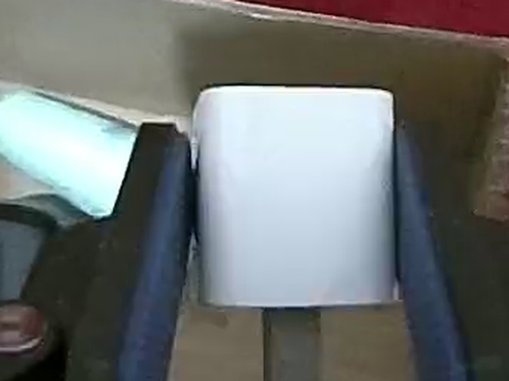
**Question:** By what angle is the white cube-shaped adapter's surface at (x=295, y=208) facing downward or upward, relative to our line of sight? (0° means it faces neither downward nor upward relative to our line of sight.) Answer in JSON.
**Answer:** {"direction": "down", "degrees": 4}

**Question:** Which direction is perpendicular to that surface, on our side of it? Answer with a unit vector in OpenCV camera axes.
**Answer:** (-0.02, 0.04, -1.00)

